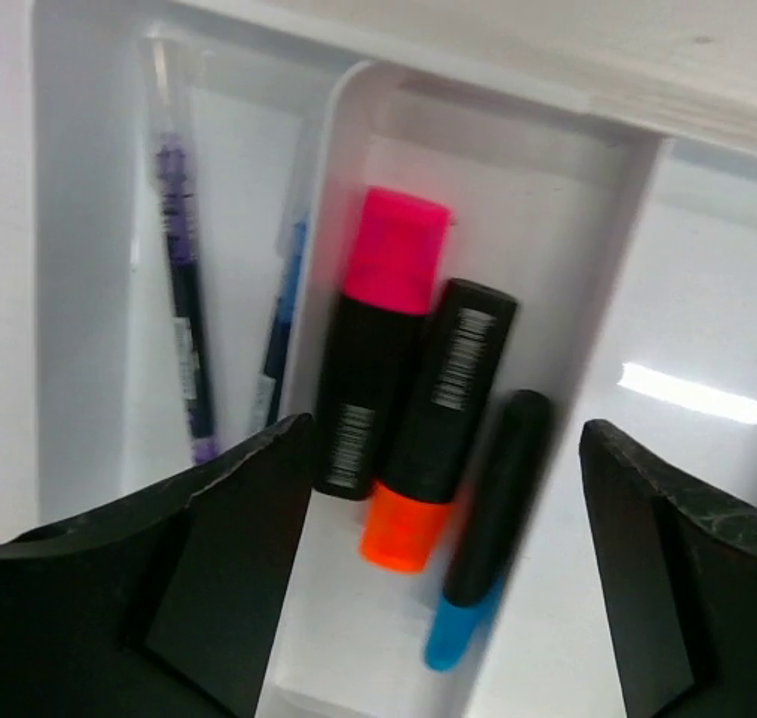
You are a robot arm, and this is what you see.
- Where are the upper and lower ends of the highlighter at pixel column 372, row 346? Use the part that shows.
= column 409, row 196 and column 336, row 496
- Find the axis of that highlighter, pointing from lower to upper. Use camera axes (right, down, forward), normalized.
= x=0.22, y=-0.90, z=-0.38
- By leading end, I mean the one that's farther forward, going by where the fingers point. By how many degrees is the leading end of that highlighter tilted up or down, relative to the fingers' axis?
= Up by 60 deg
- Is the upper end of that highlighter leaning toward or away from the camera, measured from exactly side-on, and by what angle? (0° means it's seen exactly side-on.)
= Toward the camera by 23 deg
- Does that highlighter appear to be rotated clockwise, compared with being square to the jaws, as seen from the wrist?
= Yes
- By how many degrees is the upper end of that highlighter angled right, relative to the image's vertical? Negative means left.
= 14
